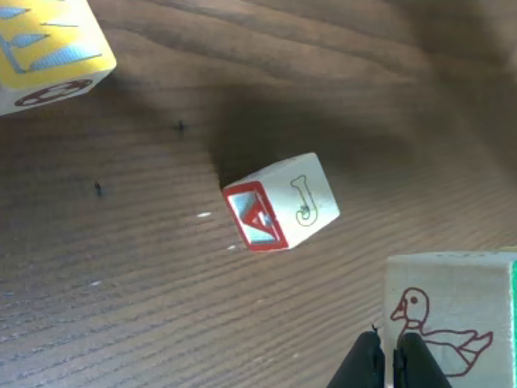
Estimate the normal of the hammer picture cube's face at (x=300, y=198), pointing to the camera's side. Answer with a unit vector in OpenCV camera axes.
[0.52, -0.11, -0.85]

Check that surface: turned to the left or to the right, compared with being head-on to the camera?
to the right

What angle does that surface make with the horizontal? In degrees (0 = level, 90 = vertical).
2°

